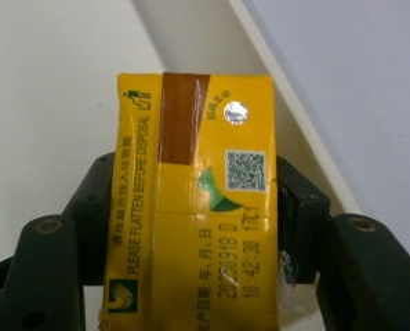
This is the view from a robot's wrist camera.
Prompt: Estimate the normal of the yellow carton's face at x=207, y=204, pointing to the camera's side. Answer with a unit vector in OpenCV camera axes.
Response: (0.08, -0.20, -0.98)

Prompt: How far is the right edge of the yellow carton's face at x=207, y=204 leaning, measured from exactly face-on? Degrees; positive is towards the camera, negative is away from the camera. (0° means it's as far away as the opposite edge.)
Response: -5

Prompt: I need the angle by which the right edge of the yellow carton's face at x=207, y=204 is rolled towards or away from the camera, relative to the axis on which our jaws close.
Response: towards by 2 deg

